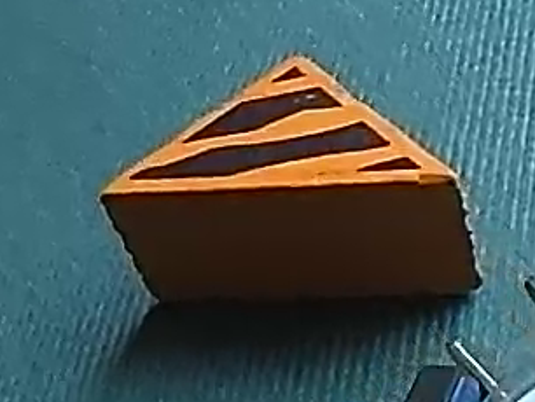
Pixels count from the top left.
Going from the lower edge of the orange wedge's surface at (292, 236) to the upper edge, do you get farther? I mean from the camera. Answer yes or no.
No
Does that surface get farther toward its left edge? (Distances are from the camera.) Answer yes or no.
Yes
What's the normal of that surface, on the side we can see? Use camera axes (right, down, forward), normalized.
(-0.19, 0.75, -0.63)
